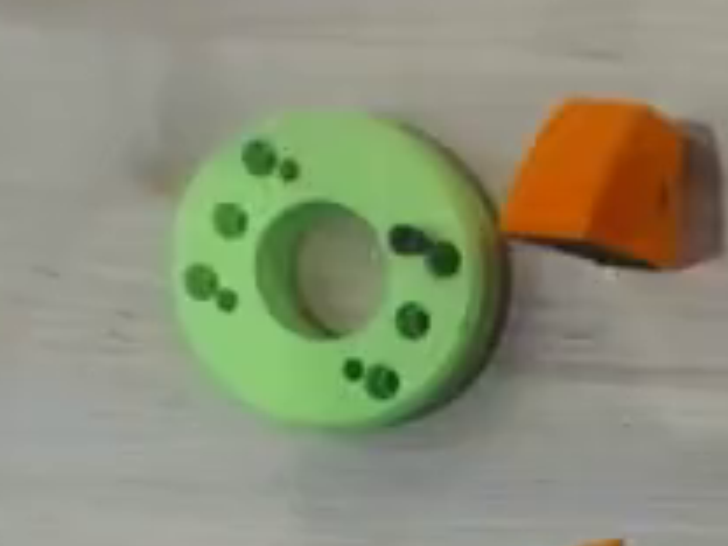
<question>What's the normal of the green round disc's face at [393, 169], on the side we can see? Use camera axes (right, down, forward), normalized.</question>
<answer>[-0.43, -0.06, -0.90]</answer>
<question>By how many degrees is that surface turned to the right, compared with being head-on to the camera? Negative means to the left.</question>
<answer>-24</answer>
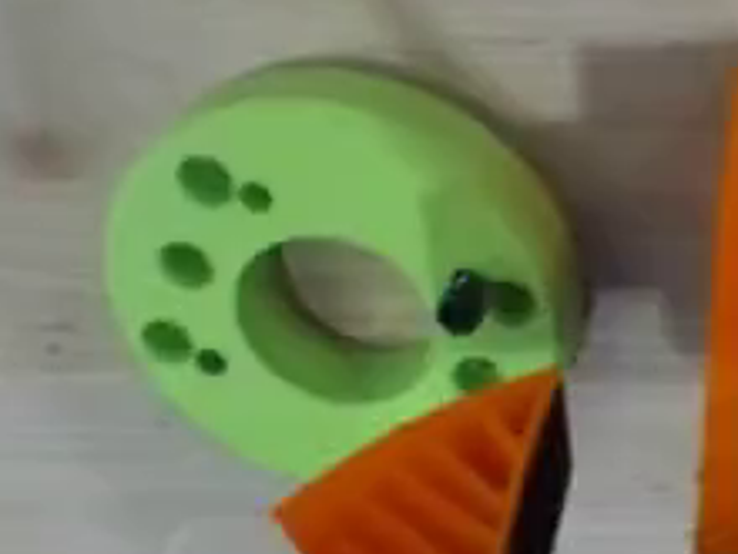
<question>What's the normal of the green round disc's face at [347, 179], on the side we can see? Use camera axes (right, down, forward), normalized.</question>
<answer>[-0.30, 0.50, -0.81]</answer>
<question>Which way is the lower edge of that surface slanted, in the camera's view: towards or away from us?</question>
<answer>away</answer>
